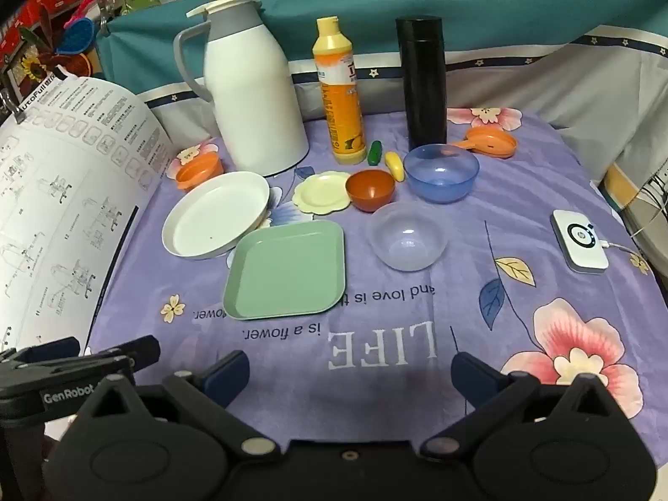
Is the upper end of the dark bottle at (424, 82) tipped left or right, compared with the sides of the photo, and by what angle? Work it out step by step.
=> Ends: upper (419, 15); lower (426, 149)
Result: 3° left
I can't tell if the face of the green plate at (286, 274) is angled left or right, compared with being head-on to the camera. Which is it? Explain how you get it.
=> Normal (right, down, forward): x=-0.19, y=-0.66, z=-0.72
Result: left
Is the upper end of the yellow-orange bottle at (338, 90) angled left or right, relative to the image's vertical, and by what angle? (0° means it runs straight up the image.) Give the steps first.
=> Ends: upper (326, 17); lower (350, 164)
Result: 9° left
